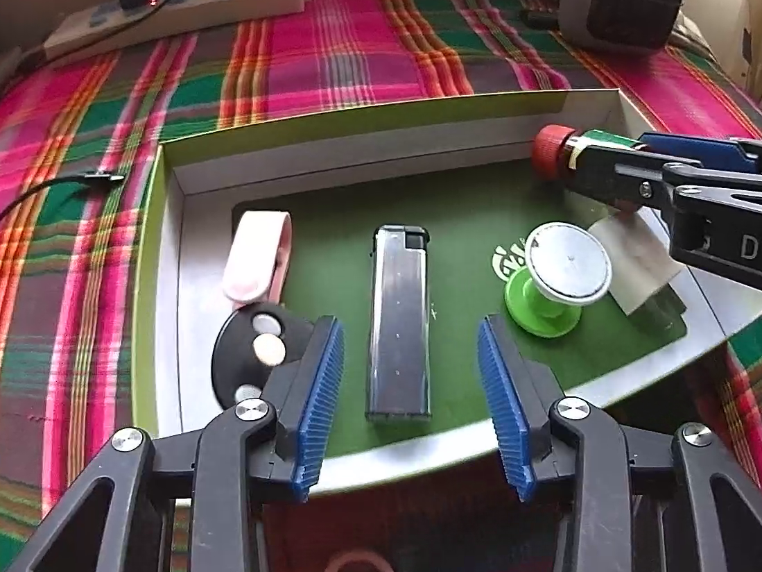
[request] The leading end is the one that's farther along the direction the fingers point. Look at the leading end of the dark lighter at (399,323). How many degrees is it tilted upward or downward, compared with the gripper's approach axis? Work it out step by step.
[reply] Ends: upper (400,223); lower (399,421)
Axis, lower to upper (right, down, forward): (0.03, -0.87, 0.50)
Fingers: (0.05, -0.42, 0.91)
Result: 36 degrees up
